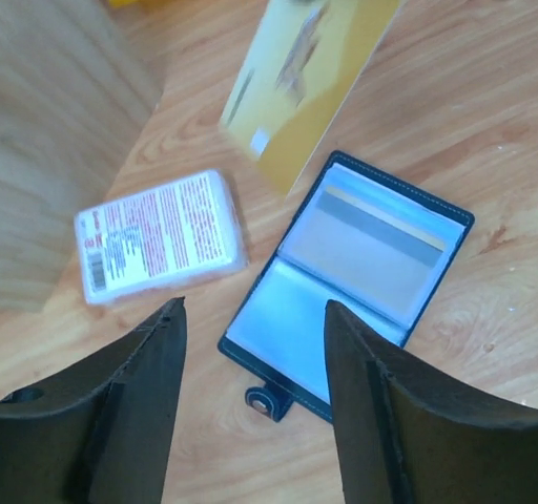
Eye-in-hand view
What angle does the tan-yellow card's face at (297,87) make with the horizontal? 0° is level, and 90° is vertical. 40 deg
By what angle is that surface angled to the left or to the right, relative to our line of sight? 41 deg left
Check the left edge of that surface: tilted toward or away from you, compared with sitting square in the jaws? away
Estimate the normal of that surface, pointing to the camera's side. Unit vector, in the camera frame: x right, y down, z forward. x=-0.70, y=0.16, z=-0.70
